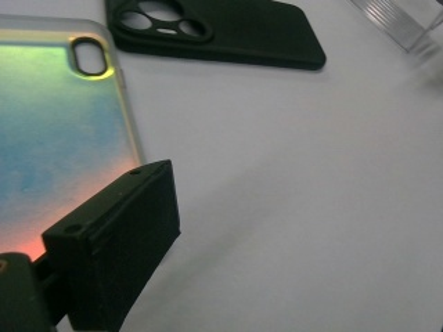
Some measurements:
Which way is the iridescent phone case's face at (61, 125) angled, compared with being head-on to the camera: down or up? Up
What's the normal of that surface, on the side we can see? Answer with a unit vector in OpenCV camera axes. [0.22, -0.50, -0.84]
